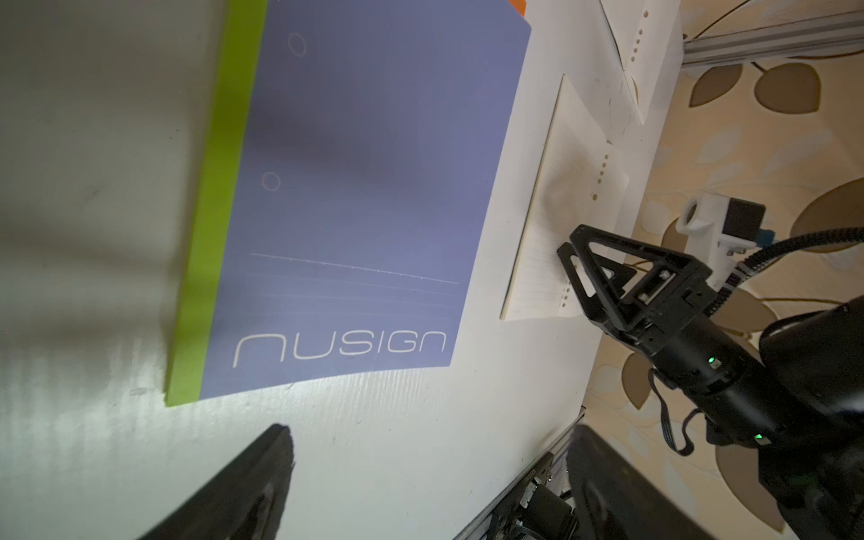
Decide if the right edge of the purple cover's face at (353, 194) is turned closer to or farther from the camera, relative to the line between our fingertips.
farther
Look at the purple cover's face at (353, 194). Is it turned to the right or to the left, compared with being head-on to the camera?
right
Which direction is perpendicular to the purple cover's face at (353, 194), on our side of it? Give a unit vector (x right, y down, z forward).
x=0.71, y=0.26, z=-0.66
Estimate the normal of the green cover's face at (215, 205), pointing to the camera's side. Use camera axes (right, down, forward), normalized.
x=0.72, y=0.25, z=-0.64
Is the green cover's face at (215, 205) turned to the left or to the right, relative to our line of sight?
right
